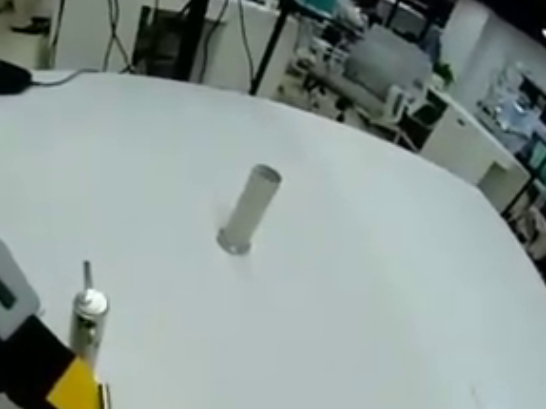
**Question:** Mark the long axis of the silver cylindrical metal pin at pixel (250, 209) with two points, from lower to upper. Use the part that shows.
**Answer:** (228, 251) and (271, 167)

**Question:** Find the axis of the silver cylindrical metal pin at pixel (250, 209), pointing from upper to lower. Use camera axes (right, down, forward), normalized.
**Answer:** x=-0.44, y=0.76, z=0.48

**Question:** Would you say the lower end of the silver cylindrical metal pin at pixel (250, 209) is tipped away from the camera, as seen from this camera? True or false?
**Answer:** true

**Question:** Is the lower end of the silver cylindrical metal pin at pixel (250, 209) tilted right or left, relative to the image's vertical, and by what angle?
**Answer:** 27° left

